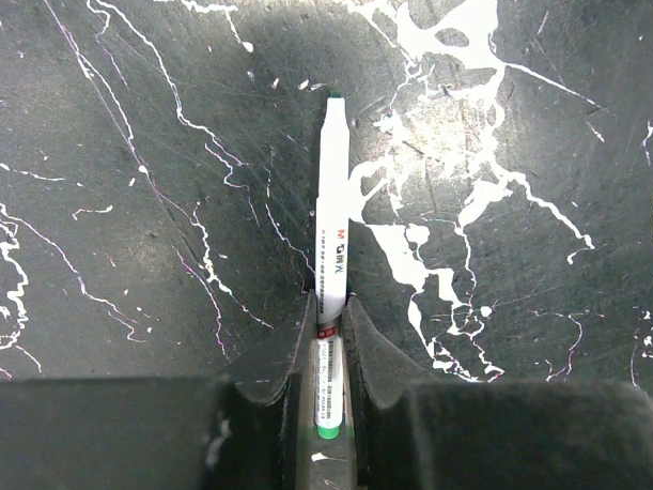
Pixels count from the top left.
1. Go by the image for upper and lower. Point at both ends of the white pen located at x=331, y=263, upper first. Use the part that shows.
x=335, y=92 and x=327, y=438
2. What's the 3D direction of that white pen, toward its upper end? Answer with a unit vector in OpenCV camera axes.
x=0.02, y=-0.92, z=-0.39
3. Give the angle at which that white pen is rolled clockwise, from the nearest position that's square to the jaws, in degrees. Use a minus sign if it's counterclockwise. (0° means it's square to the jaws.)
2
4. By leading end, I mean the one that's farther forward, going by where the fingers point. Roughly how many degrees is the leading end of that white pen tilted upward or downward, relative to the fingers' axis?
Up by 63°.
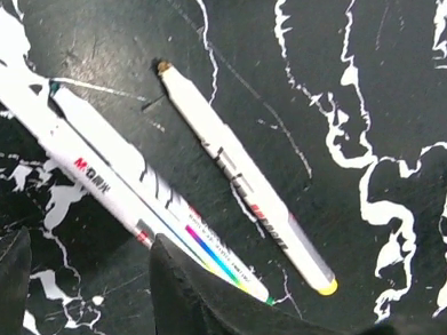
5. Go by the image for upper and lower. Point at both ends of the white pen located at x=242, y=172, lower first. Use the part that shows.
x=331, y=294 and x=160, y=62
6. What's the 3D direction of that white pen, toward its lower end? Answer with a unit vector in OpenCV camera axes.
x=0.48, y=0.66, z=0.58
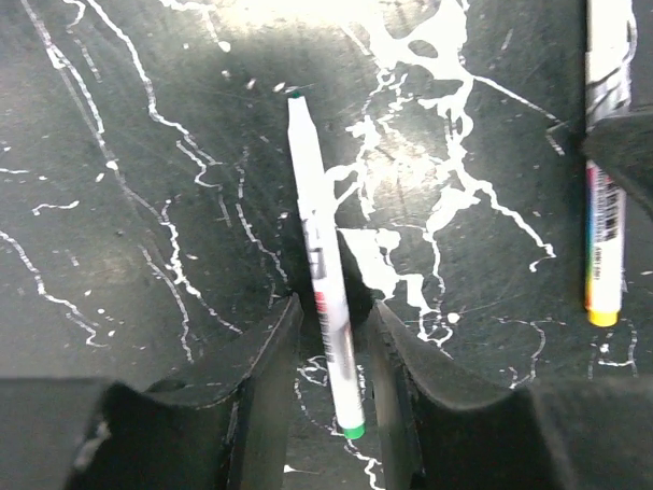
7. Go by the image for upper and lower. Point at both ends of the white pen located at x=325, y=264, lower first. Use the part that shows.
x=354, y=439 and x=297, y=92
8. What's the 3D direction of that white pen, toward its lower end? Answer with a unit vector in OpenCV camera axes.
x=0.15, y=0.93, z=0.33
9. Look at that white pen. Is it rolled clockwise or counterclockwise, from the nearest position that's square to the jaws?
CCW.
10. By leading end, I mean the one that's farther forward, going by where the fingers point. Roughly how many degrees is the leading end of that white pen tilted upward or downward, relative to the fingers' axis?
Up by 61°.
